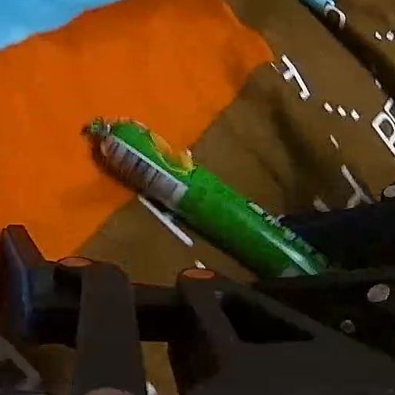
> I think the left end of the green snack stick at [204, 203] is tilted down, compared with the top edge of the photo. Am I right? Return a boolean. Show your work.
Ends: left [88, 125]; right [317, 283]
Result: False
